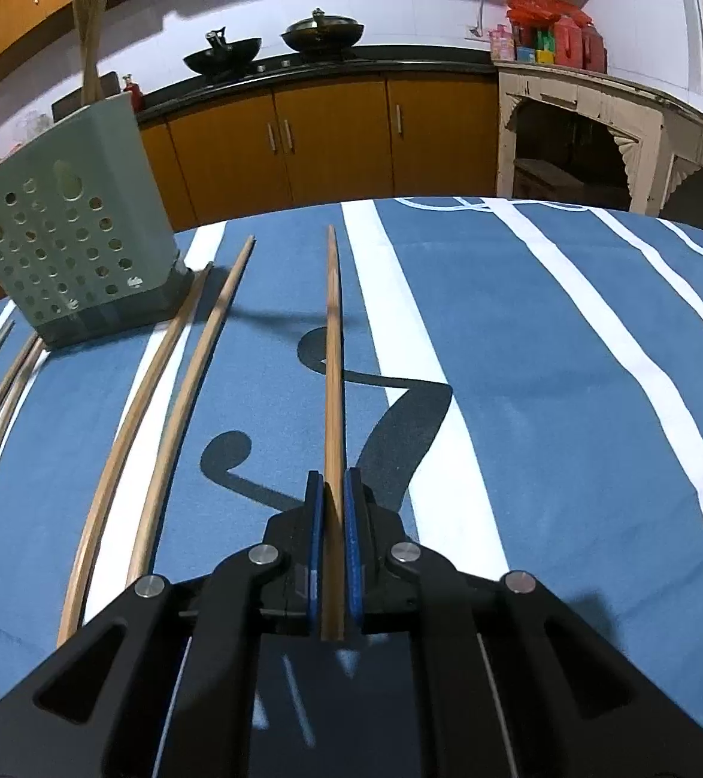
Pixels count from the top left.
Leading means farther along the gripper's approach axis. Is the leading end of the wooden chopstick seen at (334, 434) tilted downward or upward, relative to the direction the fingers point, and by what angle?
upward by 33°
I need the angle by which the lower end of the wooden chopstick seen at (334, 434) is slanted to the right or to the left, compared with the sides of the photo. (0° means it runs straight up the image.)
0°
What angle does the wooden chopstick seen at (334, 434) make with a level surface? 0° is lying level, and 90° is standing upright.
2°
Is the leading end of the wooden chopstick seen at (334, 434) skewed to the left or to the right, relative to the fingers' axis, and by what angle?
0°
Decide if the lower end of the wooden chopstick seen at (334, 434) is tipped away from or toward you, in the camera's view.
toward me
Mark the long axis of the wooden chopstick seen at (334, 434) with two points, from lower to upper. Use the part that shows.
(335, 640) and (333, 225)
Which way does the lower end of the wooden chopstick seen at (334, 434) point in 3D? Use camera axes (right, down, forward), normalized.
[0.03, 0.75, -0.67]
